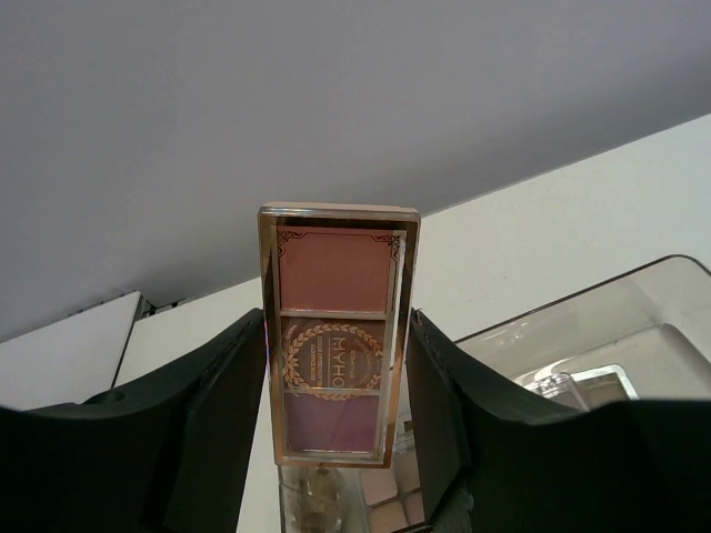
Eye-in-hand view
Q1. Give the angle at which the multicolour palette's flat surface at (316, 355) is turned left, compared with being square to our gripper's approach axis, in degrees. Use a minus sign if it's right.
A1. -2

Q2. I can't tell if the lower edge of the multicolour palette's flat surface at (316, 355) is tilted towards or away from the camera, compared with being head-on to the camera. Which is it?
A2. Away.

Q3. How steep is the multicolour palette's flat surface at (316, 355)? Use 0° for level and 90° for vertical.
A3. 70 degrees.

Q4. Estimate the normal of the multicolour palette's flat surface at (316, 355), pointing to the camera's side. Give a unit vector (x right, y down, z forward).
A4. [0.02, 0.41, -0.91]

